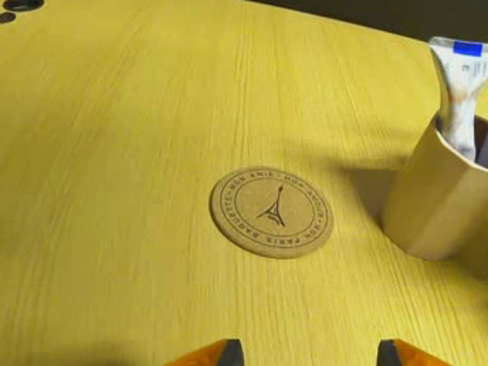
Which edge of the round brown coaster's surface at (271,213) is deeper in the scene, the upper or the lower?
upper
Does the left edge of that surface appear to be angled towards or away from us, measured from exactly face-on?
towards
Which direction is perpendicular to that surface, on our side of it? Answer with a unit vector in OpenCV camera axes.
(0.20, -0.66, -0.72)
